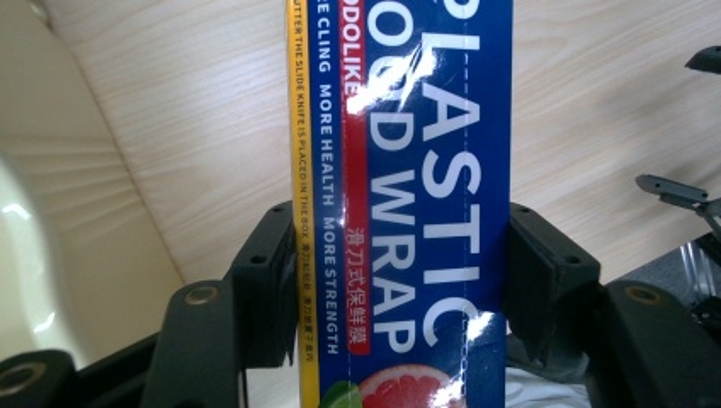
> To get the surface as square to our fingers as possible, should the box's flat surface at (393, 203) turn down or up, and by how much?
Turn it 14° down
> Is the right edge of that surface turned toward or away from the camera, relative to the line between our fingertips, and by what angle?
4° away from the camera
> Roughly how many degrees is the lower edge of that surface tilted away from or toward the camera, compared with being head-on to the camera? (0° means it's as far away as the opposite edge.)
4° away from the camera
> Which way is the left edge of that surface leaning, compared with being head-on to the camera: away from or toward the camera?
Toward the camera
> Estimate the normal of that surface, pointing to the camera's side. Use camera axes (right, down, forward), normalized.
(0.07, 0.08, -0.99)
